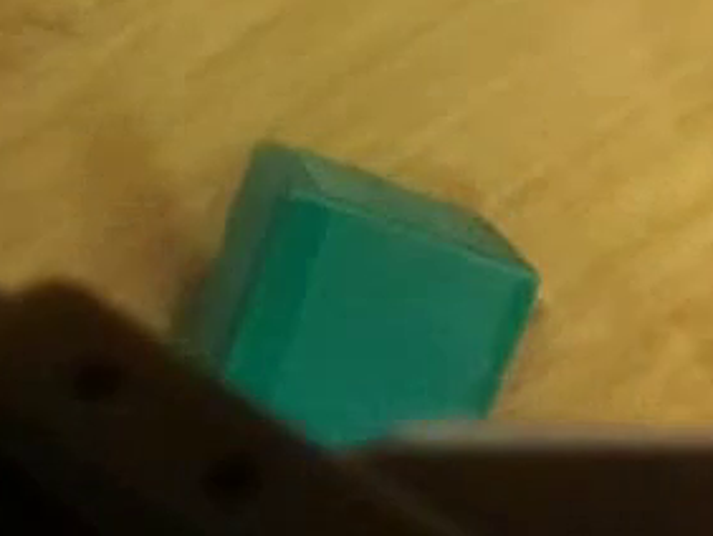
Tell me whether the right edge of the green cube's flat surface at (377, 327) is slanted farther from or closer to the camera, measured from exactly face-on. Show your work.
Normal (right, down, forward): x=0.23, y=0.18, z=-0.96
Result: farther from the camera
